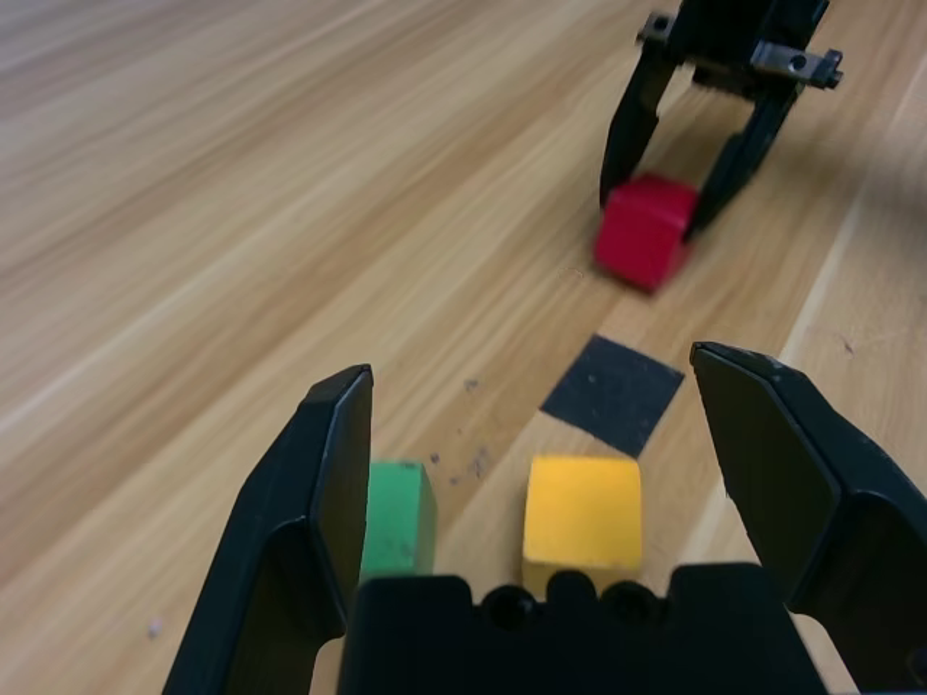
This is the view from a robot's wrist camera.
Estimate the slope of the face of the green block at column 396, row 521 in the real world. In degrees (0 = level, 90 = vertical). 2°
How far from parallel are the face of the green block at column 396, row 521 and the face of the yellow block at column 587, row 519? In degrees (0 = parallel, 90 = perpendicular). 0°
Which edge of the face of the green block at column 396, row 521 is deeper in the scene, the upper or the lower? upper
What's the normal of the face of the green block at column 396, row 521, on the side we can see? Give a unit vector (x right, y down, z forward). x=-0.05, y=-0.64, z=-0.77
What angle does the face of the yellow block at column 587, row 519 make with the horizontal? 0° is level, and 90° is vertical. 2°
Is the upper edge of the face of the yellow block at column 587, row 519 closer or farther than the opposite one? farther
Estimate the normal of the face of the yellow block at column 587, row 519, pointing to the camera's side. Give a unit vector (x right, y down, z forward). x=-0.05, y=-0.65, z=-0.76
